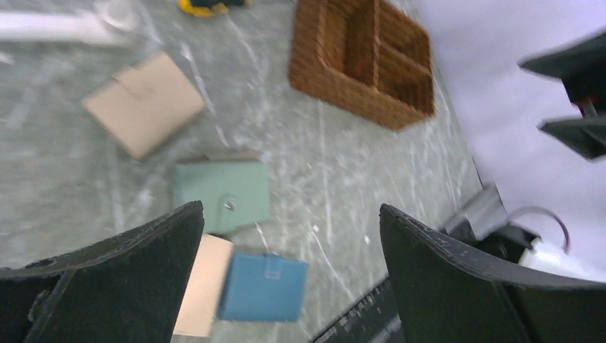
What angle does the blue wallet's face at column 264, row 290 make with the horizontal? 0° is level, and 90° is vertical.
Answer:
4°
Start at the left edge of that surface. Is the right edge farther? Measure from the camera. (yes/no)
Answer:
Yes
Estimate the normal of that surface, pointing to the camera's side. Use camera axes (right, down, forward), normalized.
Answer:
x=0.55, y=-0.11, z=-0.83
